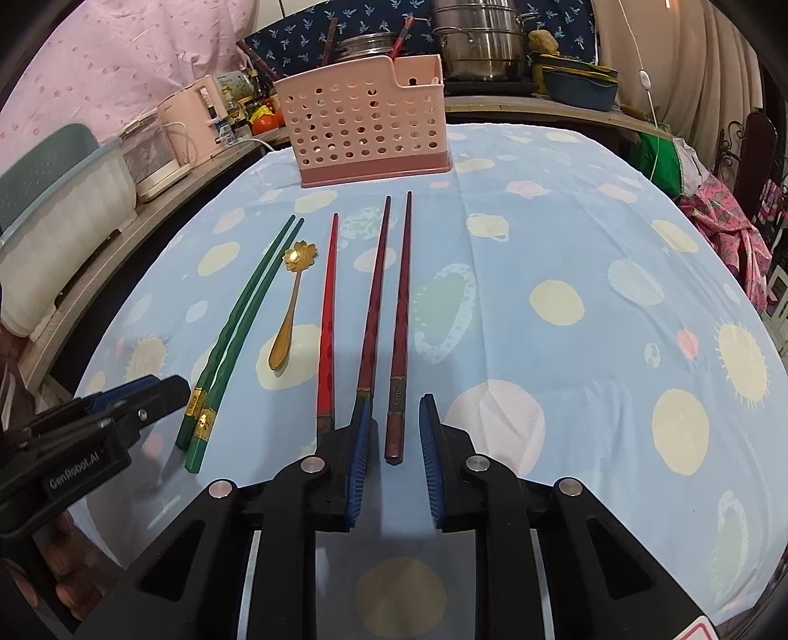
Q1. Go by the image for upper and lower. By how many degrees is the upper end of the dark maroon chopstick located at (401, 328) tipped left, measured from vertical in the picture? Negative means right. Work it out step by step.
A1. Ends: upper (409, 192); lower (392, 465)
Result: -4

